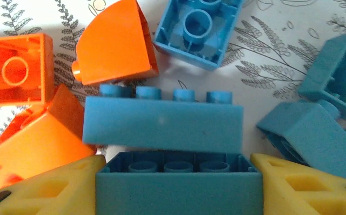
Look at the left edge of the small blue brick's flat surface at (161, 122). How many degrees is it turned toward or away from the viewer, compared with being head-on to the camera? 6 degrees away from the viewer
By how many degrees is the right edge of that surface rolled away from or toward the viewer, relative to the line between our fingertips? 2 degrees toward the viewer
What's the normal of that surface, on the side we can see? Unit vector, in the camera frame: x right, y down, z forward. (-0.04, 0.06, -1.00)
